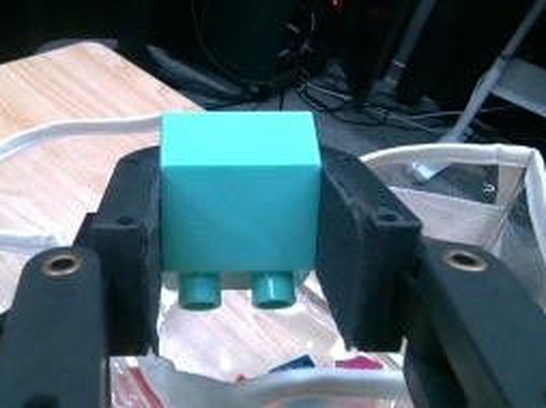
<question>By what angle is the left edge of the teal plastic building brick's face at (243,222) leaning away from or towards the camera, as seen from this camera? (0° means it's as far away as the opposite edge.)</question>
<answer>7 degrees towards</answer>
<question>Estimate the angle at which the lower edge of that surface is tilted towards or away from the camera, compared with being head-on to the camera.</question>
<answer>17 degrees away</answer>
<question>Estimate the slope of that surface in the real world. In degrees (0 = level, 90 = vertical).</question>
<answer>60 degrees</answer>
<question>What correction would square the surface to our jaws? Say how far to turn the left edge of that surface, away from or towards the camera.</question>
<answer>0 degrees</answer>
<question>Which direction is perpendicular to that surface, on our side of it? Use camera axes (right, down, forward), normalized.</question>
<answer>(0.17, 0.25, -0.95)</answer>
